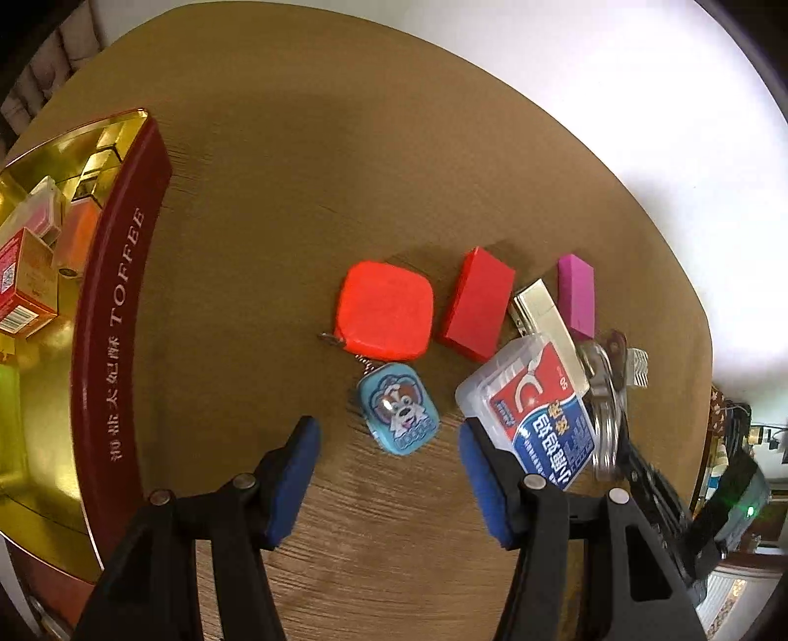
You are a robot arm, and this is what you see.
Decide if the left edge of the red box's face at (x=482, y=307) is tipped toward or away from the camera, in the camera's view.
toward
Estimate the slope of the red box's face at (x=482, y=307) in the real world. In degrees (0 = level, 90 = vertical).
1 degree
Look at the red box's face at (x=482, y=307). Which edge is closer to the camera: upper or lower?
lower
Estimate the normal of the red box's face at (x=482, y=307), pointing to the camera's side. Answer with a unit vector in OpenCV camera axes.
[0.27, -0.19, -0.94]
